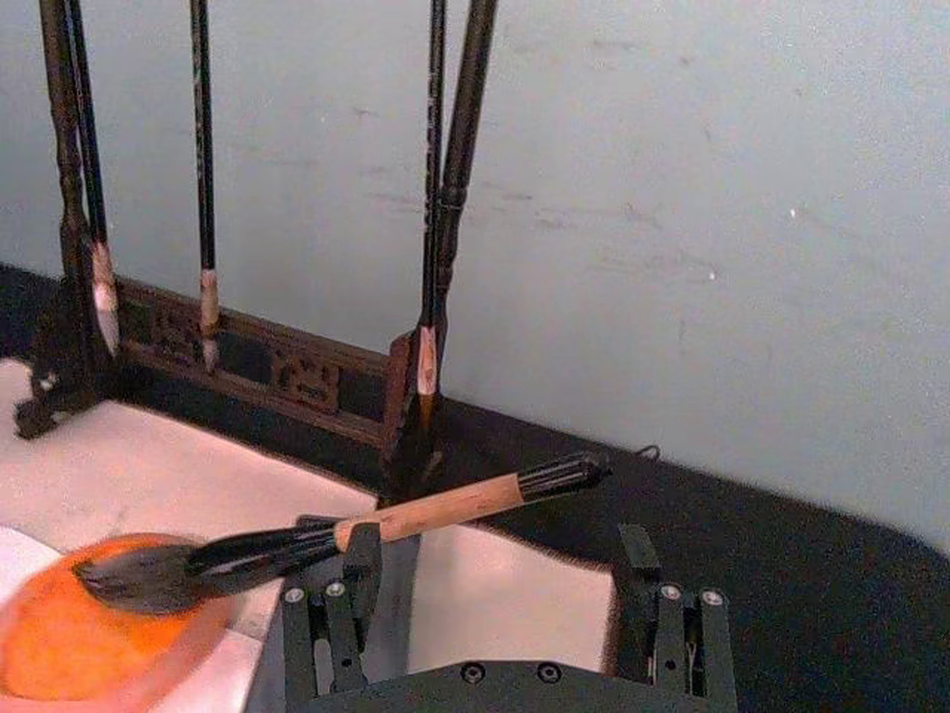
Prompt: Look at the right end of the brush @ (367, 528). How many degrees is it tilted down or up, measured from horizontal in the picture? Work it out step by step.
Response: Ends: right (607, 462); left (76, 607)
Result: 15 degrees up

